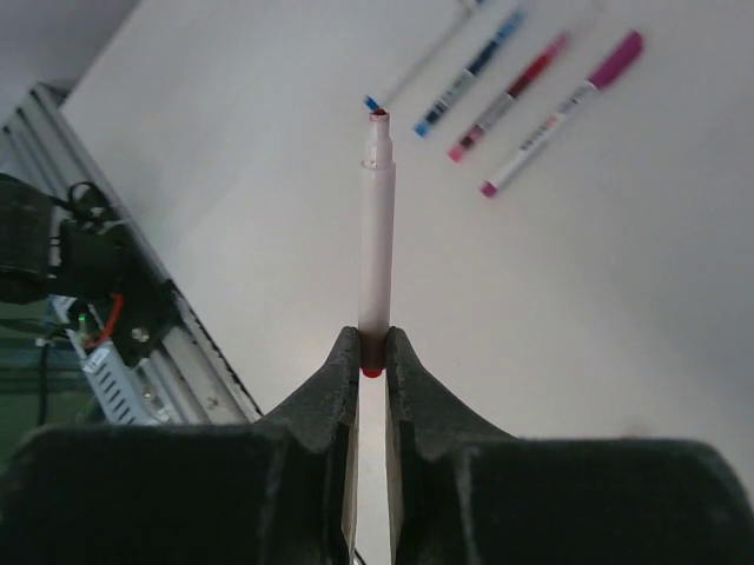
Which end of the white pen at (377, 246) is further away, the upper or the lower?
Lower
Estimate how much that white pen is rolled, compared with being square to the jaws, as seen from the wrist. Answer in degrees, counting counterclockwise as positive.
-2
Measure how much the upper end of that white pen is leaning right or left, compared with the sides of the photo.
Right by 3 degrees
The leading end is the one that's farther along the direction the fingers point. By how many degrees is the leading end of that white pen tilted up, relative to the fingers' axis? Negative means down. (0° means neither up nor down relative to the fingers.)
69
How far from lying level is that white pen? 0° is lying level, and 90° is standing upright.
37 degrees
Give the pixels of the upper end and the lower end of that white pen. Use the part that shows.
(383, 110) and (371, 377)
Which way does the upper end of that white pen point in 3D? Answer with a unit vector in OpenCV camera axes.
[0.04, -0.86, -0.50]
